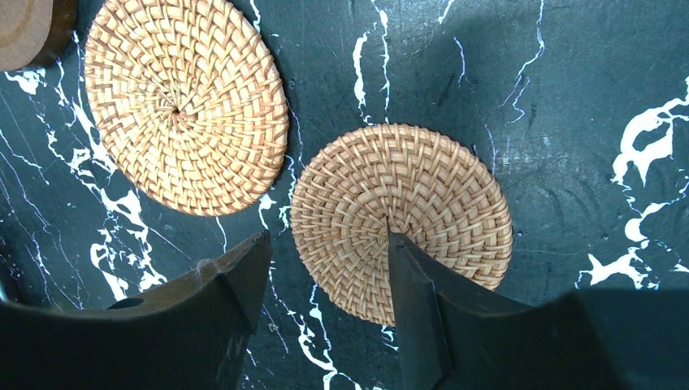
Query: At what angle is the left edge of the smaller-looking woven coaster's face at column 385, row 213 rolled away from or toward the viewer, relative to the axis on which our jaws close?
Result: away from the viewer by 17°
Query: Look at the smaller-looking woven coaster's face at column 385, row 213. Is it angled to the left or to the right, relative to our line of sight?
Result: to the left
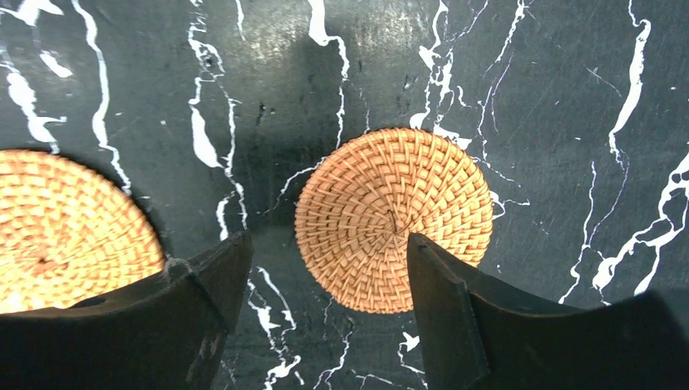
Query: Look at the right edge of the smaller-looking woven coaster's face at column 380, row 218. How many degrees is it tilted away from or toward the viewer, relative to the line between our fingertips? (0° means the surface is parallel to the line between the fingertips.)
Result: away from the viewer by 2°
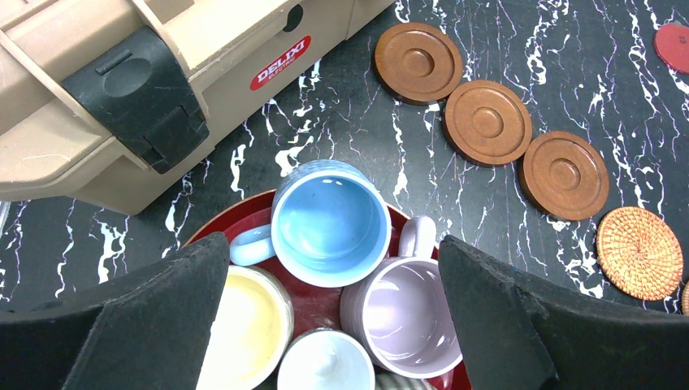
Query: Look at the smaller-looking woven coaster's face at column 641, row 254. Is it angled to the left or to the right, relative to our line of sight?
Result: to the right
